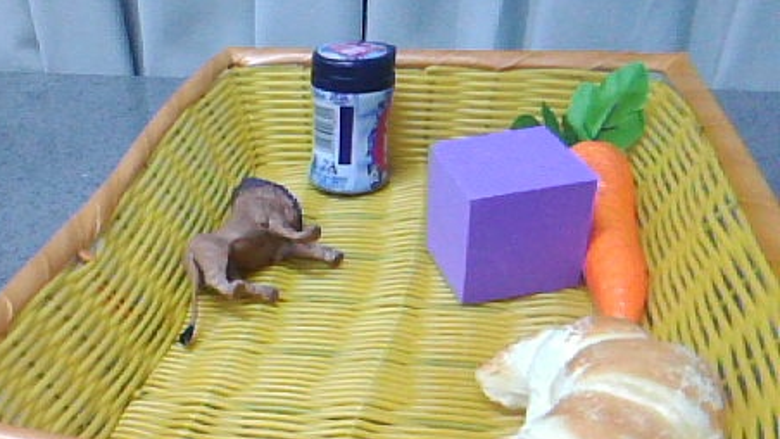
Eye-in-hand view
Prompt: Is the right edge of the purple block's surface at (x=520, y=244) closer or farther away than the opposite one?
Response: farther away

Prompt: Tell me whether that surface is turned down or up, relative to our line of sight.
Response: down

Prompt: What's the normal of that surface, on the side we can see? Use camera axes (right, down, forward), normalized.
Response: [0.28, 0.51, -0.81]

